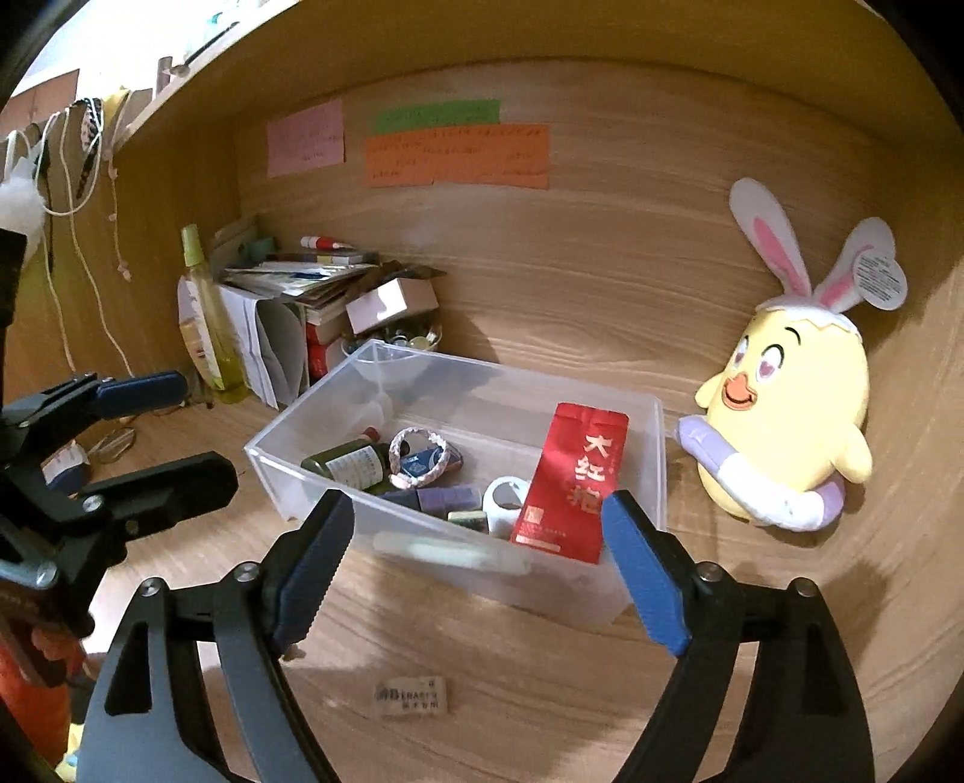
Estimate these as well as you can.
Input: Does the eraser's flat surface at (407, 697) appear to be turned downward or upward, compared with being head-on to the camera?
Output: Up
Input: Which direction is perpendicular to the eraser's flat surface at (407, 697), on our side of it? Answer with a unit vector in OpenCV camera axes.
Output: x=0.00, y=-0.82, z=-0.57
